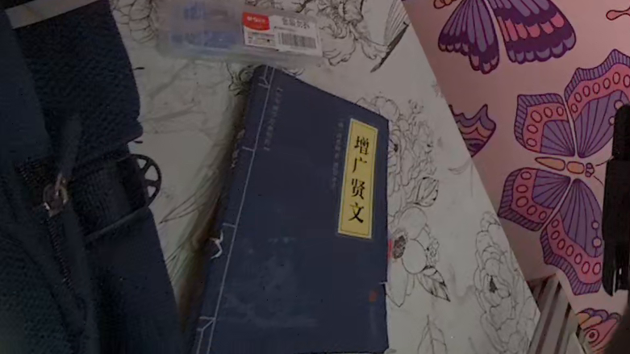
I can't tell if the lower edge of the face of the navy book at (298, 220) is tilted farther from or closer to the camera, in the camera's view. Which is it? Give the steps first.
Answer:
Normal (right, down, forward): x=0.67, y=-0.39, z=-0.64
Result: Closer to the camera
